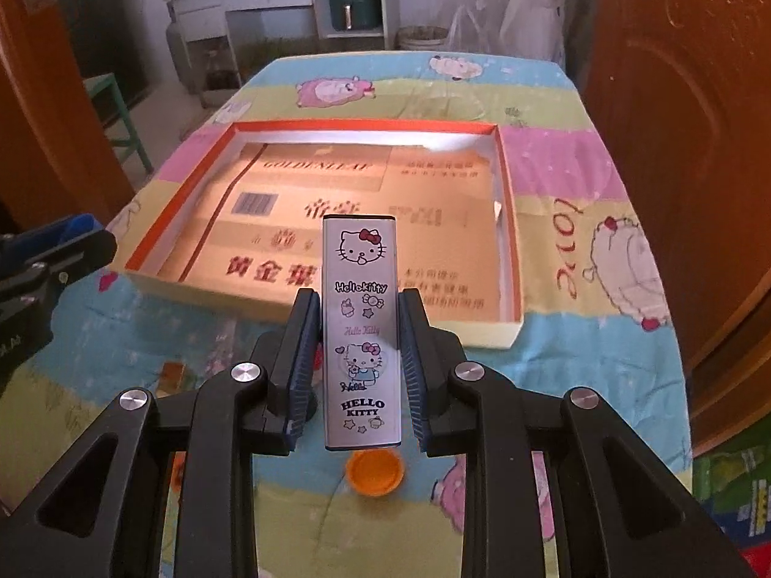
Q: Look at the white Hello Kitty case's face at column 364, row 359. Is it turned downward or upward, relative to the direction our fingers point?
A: upward
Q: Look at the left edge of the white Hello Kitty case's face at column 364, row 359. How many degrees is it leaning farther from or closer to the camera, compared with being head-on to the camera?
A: closer to the camera by 6 degrees
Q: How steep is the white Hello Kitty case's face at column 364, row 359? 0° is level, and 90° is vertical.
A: 27 degrees
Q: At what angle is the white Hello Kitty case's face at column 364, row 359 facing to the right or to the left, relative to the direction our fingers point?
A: to the right by 7 degrees
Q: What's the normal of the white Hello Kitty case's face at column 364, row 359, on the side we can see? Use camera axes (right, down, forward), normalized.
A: (0.16, -0.20, -0.97)
